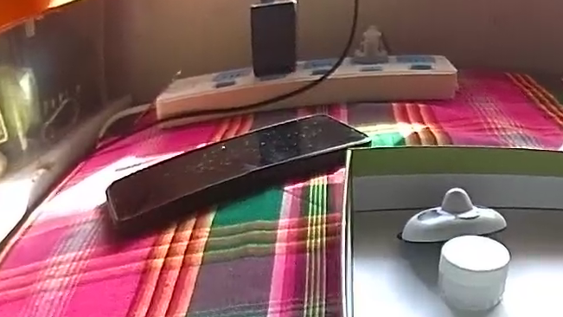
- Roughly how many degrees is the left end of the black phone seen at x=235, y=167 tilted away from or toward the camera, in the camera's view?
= toward the camera by 15 degrees
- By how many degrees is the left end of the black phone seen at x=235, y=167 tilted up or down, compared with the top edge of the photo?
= down by 18 degrees
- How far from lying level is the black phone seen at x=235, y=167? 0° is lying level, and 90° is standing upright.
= 1 degree
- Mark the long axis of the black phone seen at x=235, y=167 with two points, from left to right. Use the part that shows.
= x=107, y=216 and x=368, y=132
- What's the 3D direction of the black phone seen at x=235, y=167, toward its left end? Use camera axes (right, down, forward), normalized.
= (-0.92, 0.23, -0.32)
